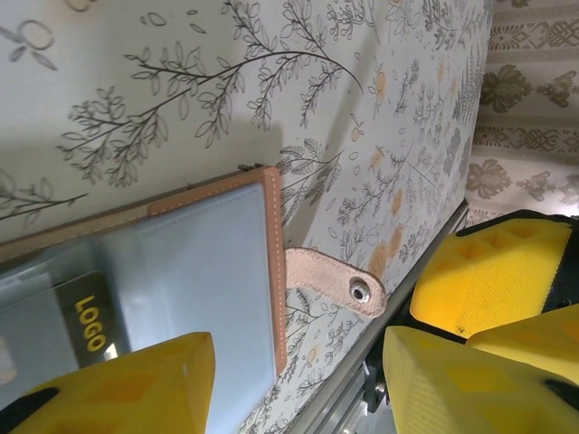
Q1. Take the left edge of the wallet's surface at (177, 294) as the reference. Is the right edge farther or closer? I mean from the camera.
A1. Farther

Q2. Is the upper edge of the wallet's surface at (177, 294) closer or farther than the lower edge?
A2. Closer

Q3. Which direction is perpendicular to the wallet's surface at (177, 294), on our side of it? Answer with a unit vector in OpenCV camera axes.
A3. [0.81, 0.19, -0.56]

